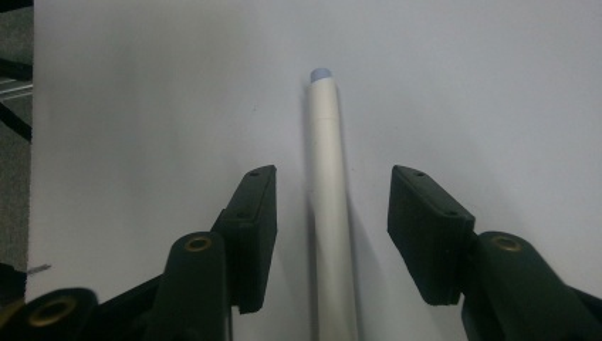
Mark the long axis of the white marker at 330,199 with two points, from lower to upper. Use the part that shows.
338,340 and 321,68
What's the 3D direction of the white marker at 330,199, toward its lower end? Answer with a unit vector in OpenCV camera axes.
[0.02, 0.92, -0.39]
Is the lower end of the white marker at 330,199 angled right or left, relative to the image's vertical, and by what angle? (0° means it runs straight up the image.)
4° right
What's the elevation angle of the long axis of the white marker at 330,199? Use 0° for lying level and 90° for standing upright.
0°
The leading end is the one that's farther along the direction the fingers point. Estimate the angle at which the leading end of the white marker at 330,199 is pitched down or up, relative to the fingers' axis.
49° up
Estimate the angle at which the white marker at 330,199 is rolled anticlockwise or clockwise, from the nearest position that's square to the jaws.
2° anticlockwise
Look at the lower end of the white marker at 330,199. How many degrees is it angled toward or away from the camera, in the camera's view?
21° toward the camera
